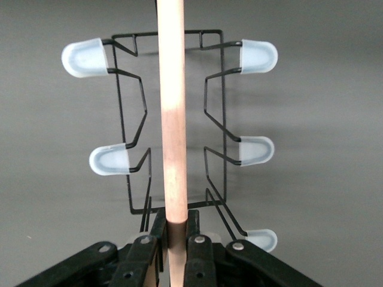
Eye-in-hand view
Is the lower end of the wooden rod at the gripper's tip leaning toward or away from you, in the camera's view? Away from me
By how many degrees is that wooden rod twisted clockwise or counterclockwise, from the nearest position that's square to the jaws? 0 degrees
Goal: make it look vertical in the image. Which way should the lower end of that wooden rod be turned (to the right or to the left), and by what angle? Turn it 2 degrees to the left
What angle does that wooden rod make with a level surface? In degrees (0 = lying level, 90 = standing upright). 1 degree
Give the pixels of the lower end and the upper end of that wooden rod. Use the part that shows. 178,286 and 170,0
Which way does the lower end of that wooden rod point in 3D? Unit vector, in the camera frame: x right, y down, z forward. x=0.01, y=0.98, z=0.21
